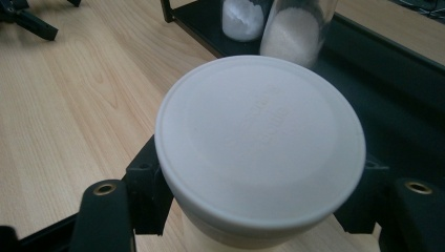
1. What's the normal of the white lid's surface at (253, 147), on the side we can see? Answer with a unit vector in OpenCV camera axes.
[0.04, -0.57, -0.82]
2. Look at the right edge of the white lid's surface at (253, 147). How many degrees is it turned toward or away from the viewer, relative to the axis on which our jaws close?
away by 2°
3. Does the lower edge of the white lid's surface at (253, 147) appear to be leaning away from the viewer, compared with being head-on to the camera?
nope
